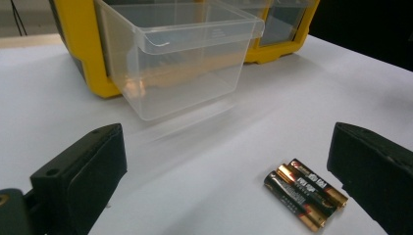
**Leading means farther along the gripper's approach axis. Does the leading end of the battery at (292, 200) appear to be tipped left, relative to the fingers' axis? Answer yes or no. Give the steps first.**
Ends: left (267, 176); right (322, 227)
Axis, right to left (right, down, forward): [-0.63, -0.57, 0.52]
Fingers: [-0.01, -0.30, 0.95]
Result: Yes

